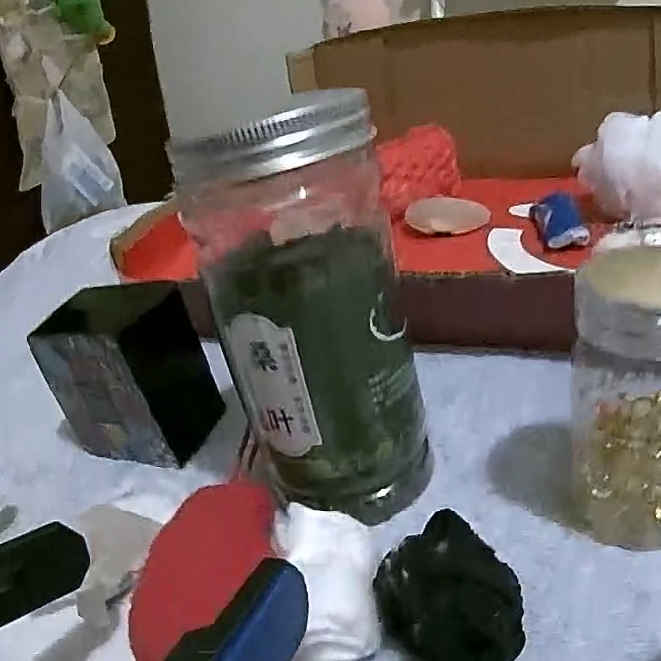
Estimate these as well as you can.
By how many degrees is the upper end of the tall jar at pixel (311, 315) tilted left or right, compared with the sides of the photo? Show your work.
Ends: upper (265, 104); lower (373, 525)
Result: Left by 14°.
